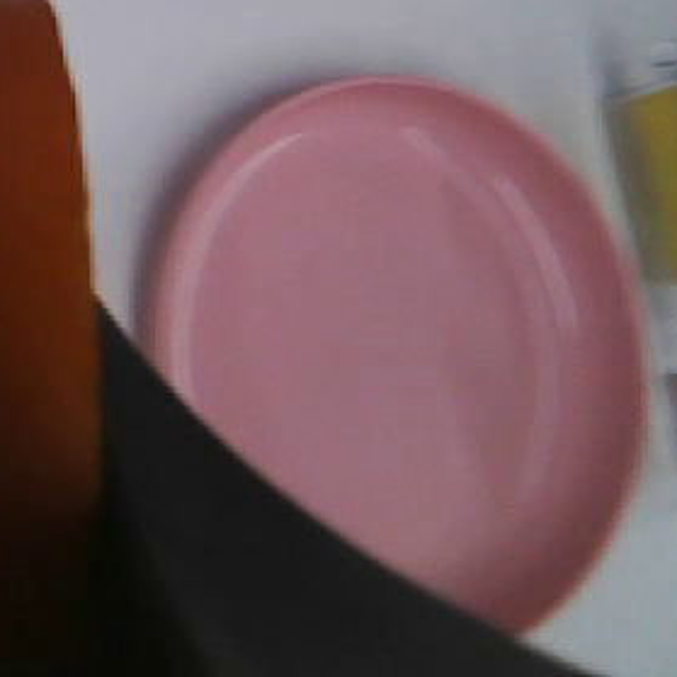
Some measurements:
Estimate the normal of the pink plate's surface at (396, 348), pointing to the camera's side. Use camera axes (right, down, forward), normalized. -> x=0.55, y=0.01, z=-0.83
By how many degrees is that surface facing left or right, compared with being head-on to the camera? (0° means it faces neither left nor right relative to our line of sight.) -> right by 36°
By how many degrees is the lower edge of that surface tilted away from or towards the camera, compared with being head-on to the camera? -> away by 1°
